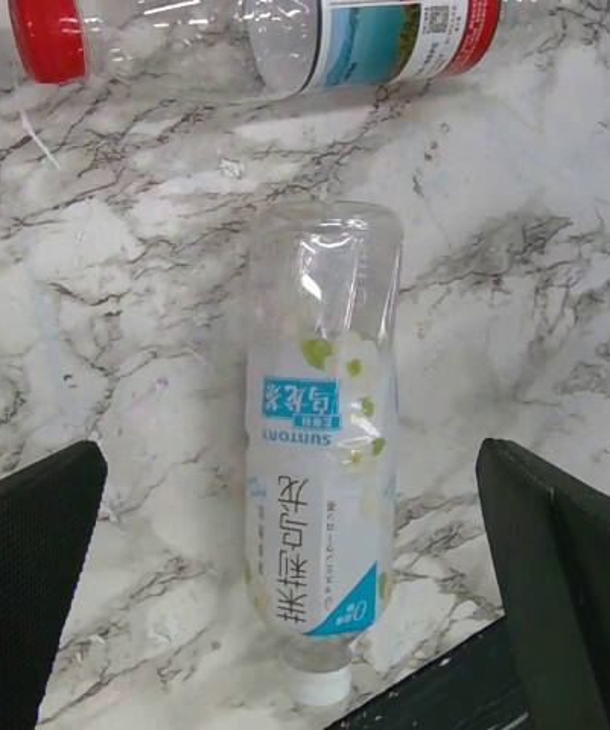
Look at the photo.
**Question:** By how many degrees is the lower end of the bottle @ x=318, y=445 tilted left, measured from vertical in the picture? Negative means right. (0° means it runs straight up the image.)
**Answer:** 1

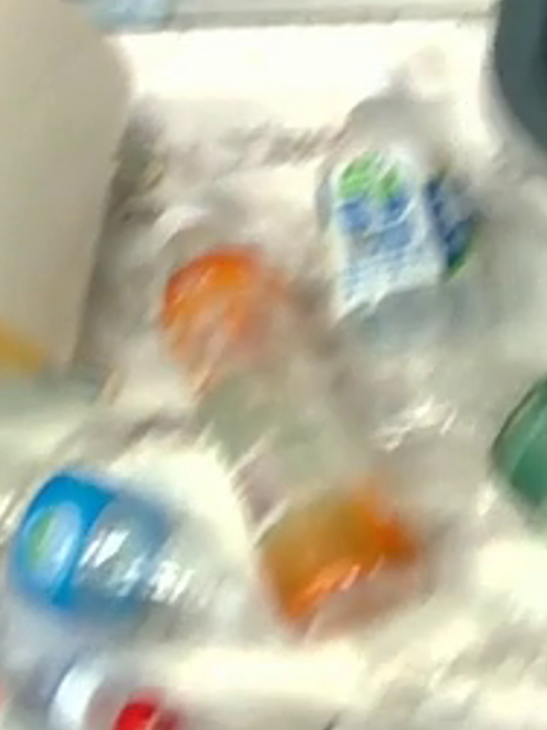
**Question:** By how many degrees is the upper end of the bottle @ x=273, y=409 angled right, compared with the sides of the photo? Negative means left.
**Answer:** -24

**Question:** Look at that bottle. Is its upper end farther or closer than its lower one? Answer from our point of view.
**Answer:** Farther.

